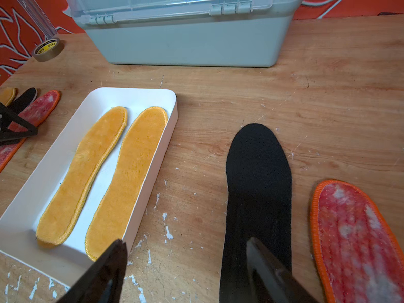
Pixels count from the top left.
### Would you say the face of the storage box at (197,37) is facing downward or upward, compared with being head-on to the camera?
downward

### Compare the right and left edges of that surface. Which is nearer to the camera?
the right edge

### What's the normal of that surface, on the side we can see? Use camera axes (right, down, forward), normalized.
[-0.23, 0.92, -0.31]

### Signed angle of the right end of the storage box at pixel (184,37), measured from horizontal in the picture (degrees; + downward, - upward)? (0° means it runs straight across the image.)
2

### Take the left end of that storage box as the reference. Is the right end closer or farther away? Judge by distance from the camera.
closer

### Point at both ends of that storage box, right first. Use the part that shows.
(290,40) and (75,34)

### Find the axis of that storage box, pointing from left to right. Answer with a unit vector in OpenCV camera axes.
[0.97, 0.19, -0.17]

